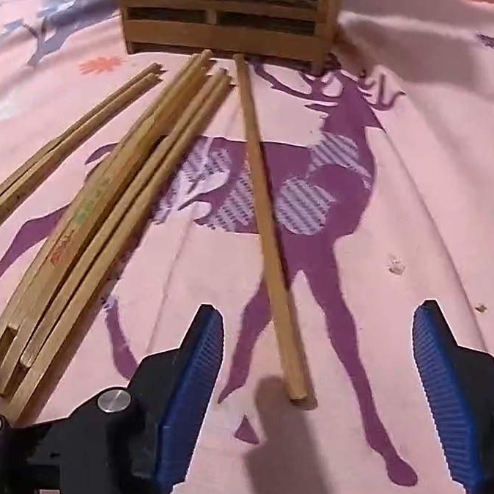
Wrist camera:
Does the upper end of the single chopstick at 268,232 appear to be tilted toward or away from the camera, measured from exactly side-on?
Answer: Away
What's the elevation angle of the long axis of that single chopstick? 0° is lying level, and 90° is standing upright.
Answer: 0 degrees
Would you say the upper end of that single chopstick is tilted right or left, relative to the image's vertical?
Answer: Left
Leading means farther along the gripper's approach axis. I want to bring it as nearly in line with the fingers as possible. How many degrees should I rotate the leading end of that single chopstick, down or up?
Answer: Turn it down by 33 degrees
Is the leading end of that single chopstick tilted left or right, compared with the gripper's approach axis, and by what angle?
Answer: Left by 14 degrees
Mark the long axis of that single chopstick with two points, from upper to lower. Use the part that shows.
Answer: 240,54 and 303,408
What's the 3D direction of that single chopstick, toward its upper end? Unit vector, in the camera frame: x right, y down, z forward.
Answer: [-0.11, -0.79, 0.61]
